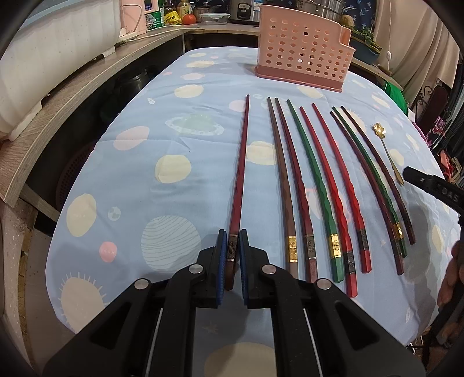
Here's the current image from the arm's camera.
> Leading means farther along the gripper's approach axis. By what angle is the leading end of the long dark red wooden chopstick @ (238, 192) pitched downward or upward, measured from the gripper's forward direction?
Upward by 43 degrees.
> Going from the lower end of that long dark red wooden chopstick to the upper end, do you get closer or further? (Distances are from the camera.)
Further.
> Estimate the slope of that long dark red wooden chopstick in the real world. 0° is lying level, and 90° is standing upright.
0 degrees.
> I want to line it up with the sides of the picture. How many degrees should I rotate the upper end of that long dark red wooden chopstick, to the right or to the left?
Turn it to the left by 6 degrees.
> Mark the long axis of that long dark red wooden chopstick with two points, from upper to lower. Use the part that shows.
(247, 94) and (227, 290)
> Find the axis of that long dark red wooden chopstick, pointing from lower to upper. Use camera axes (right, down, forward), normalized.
(0.11, -0.84, 0.53)
